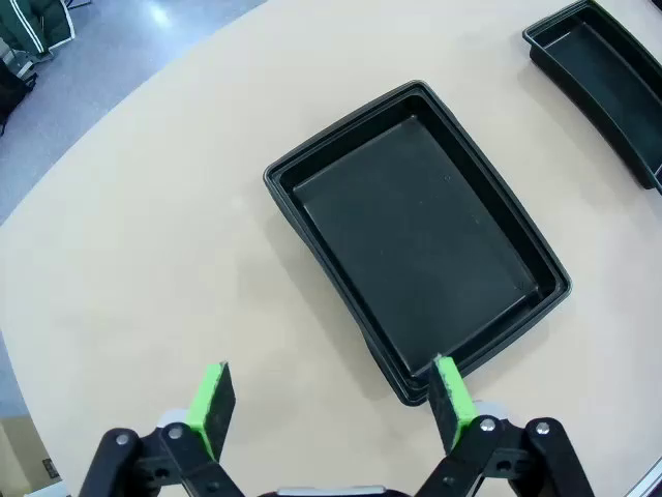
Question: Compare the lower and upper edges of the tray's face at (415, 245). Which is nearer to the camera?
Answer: lower

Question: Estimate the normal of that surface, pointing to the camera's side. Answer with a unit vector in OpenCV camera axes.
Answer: (-0.13, -0.19, -0.97)

